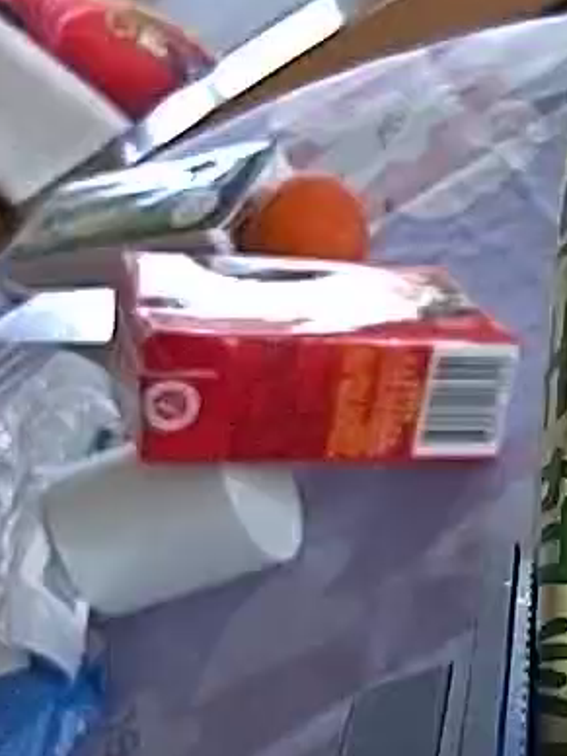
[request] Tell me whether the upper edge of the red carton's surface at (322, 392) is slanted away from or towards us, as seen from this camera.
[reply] Towards
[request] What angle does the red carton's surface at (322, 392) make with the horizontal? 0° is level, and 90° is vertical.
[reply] 83°
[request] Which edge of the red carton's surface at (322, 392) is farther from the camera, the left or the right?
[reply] Right
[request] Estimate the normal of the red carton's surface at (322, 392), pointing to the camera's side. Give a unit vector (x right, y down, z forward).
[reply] (0.25, 0.29, -0.92)
